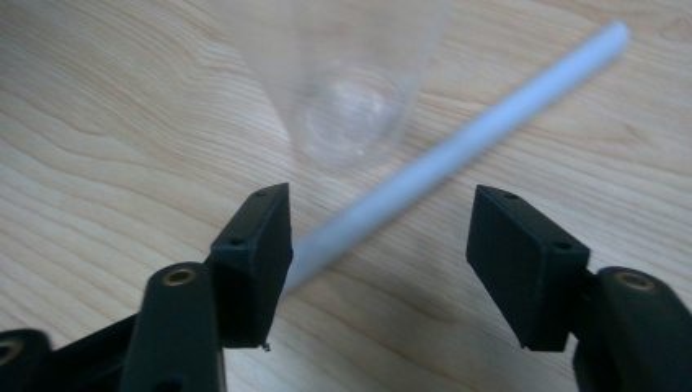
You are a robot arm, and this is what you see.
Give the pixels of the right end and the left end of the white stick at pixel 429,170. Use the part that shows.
630,32 and 274,277
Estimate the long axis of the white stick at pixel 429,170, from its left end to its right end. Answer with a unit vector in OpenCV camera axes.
(0.82, -0.55, 0.16)
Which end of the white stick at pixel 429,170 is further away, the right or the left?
the right end
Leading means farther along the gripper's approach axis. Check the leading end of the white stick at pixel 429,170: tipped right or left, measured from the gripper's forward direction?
right
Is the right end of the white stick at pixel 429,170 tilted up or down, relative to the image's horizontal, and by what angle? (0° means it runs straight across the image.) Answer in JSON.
{"direction": "up", "degrees": 35}
